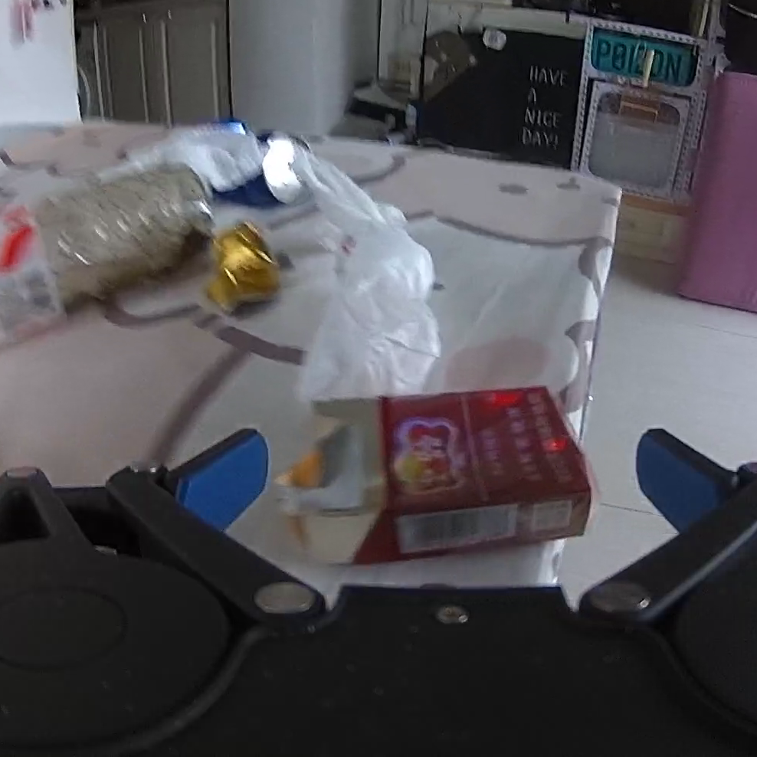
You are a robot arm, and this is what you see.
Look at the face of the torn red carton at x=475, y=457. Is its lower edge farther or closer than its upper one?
Closer.

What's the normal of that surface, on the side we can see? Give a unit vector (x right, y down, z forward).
x=-0.08, y=-0.77, z=-0.64

